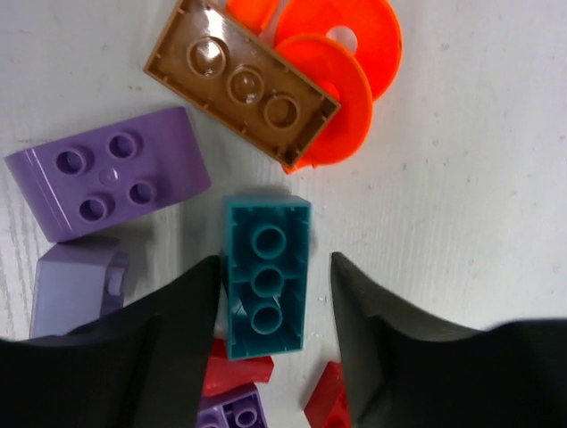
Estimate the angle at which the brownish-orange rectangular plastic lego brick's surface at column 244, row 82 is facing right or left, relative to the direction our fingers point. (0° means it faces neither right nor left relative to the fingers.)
6° right
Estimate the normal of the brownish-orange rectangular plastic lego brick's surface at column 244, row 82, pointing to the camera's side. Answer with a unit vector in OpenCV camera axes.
(0.08, 0.45, -0.89)
